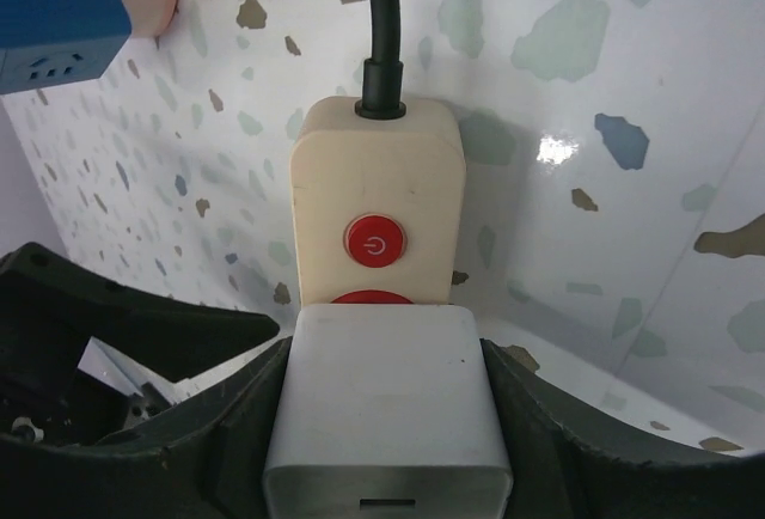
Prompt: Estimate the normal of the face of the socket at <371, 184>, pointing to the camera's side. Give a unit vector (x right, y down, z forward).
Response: [-0.04, 0.52, -0.85]

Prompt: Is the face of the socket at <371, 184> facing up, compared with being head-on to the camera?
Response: no

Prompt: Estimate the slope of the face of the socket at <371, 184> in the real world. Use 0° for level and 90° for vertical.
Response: 39 deg

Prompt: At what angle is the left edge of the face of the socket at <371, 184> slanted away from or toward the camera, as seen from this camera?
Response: away by 4 deg

